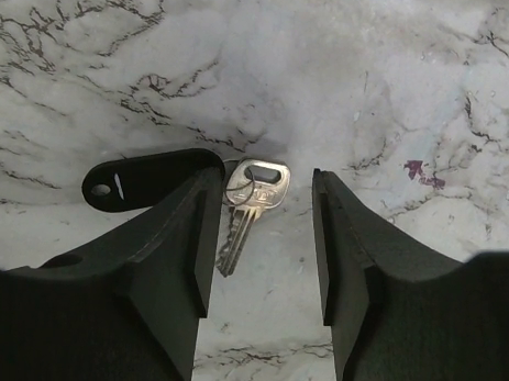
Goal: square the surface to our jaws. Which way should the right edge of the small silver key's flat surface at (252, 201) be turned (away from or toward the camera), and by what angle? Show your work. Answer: Normal (right, down, forward): (0.21, 0.43, -0.88)
Line between the fingertips: (1.00, 0.00, -0.07)
Result: Turn it 16 degrees toward the camera
